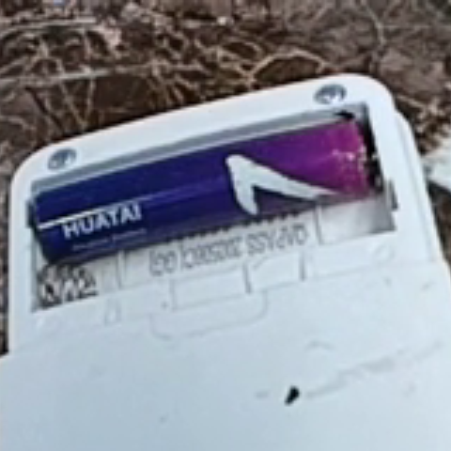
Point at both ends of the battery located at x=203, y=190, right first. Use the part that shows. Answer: x=373, y=151 and x=36, y=238
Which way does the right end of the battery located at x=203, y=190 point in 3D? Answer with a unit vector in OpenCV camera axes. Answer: (0.96, -0.24, -0.11)
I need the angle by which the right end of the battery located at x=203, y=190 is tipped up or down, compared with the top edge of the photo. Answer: up by 14 deg
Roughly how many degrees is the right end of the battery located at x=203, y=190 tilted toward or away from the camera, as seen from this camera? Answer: toward the camera by 7 deg
